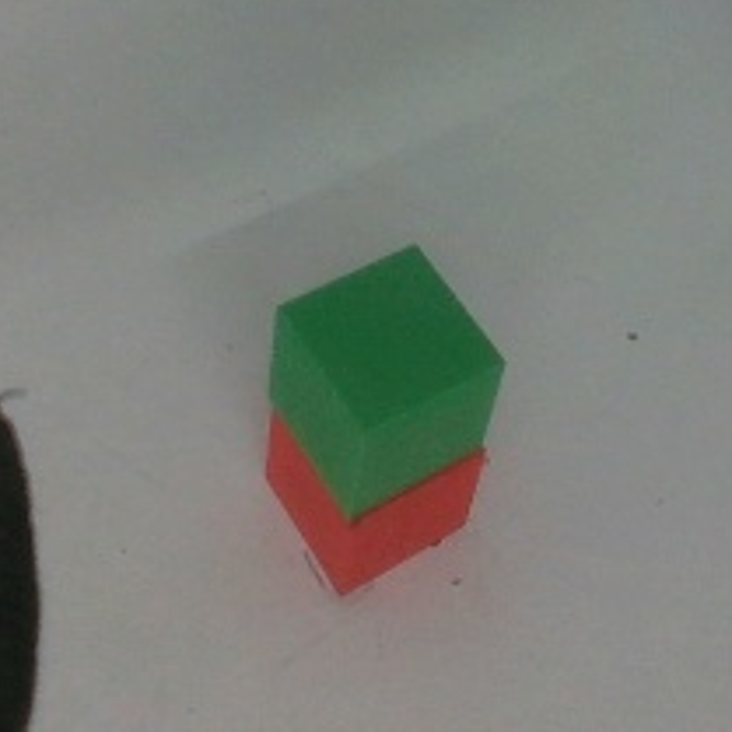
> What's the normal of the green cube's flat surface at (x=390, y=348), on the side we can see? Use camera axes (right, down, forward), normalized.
(0.01, -0.49, -0.87)
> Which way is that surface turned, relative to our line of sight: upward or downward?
upward
